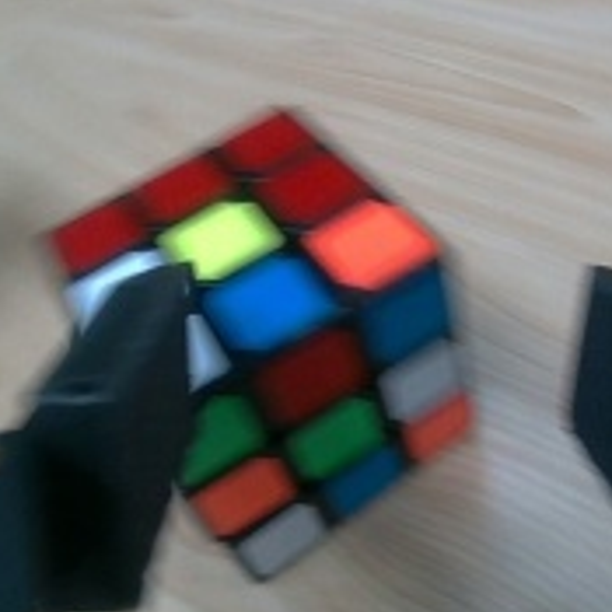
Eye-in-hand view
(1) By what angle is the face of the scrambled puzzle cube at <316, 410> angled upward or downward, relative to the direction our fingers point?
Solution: 21° down
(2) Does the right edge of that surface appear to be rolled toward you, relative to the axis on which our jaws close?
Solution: No
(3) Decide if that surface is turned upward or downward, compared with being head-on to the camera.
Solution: Down
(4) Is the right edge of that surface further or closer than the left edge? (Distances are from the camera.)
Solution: Further
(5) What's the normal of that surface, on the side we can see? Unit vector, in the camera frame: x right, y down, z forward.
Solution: [0.45, 0.57, -0.69]
